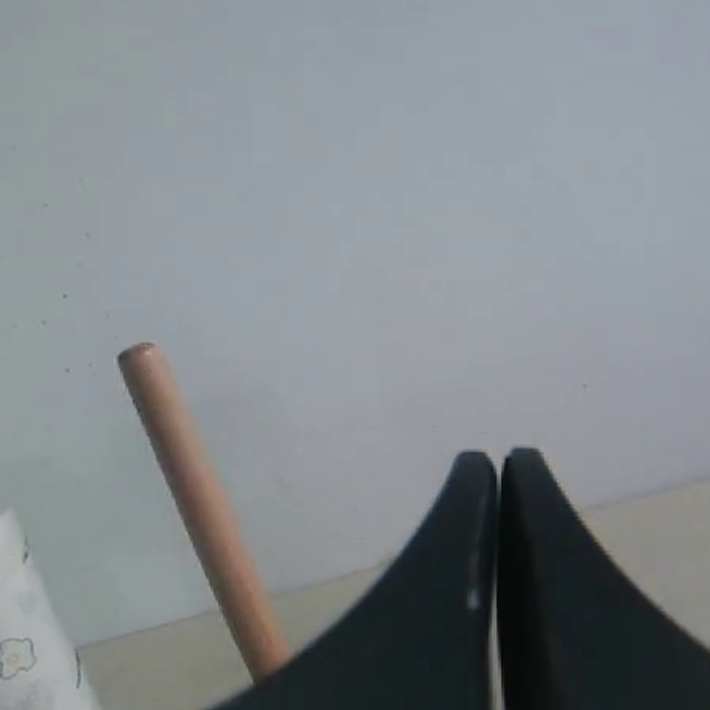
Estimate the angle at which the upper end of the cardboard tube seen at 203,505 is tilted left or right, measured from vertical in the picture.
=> left by 23°
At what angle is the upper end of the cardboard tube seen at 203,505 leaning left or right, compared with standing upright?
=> right by 1°
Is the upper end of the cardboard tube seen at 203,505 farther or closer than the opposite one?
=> closer
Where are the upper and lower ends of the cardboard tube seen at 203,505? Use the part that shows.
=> 135,345 and 273,671
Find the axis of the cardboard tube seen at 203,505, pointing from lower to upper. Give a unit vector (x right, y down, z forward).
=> [-0.33, -0.92, -0.23]
